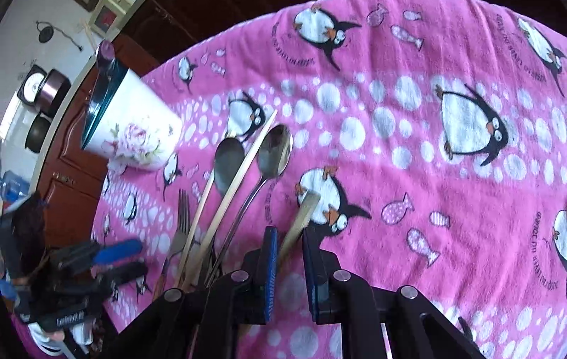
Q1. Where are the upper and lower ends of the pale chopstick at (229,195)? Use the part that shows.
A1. (276,110) and (188,282)

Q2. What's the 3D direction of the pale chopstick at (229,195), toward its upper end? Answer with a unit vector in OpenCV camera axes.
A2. x=0.47, y=-0.88, z=0.06

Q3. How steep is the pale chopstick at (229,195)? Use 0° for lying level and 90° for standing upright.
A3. 3°

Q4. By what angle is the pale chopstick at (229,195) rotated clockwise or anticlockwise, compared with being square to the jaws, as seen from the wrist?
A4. 29° clockwise

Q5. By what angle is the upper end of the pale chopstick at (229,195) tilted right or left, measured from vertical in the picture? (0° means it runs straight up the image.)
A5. 27° right

